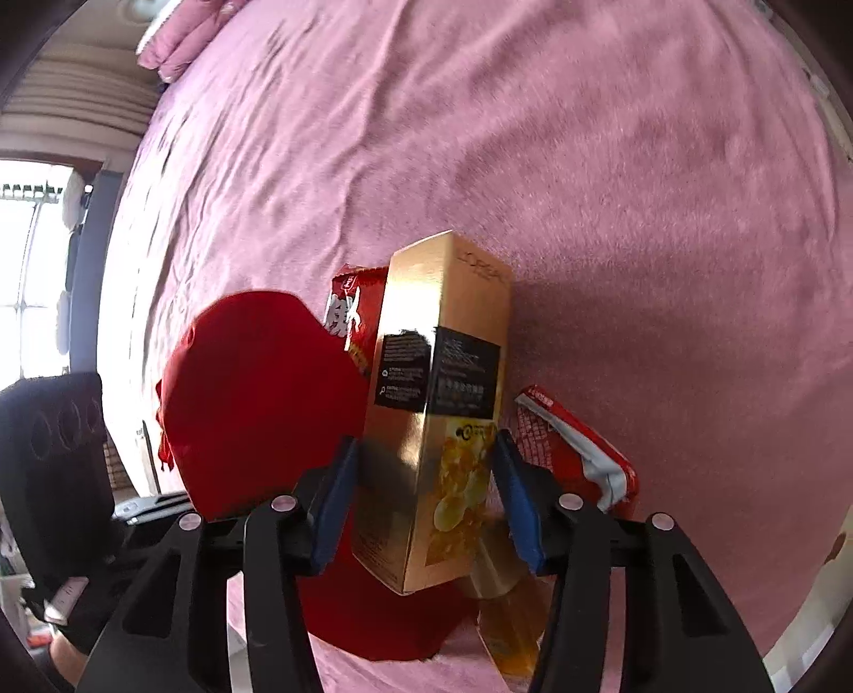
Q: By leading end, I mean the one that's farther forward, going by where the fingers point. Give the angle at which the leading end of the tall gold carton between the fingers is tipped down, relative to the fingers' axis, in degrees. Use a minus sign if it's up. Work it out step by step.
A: Ends: upper (454, 231); lower (407, 594)
Axis, lower to upper (right, down, forward): x=0.12, y=-0.99, z=0.10
Fingers: x=-0.01, y=-0.22, z=0.98
Result: -72
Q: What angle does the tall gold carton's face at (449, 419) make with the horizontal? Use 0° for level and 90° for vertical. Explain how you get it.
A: Normal (right, down, forward): x=0.58, y=0.01, z=-0.82
Up: x=-0.46, y=-0.01, z=-0.89
Result: 62 deg
